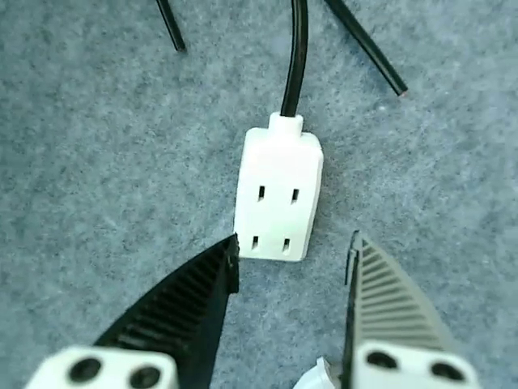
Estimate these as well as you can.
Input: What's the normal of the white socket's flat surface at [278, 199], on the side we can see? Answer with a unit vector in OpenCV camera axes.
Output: (-0.02, 0.41, -0.91)
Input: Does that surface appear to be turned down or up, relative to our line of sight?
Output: Down
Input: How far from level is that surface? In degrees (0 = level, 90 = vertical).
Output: 8°
